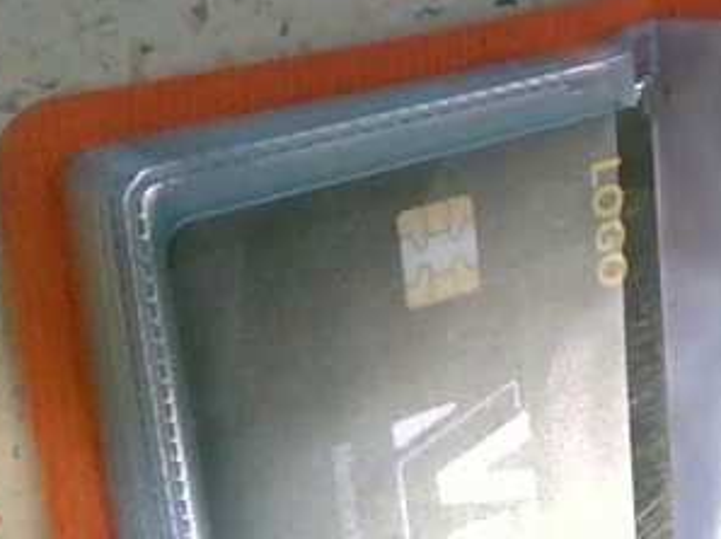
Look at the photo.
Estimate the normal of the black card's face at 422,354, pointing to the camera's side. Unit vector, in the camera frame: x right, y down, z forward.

x=0.35, y=0.42, z=-0.84

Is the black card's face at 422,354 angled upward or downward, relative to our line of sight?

down

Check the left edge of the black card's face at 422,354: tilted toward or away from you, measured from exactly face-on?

toward

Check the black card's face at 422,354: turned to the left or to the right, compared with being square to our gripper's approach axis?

right

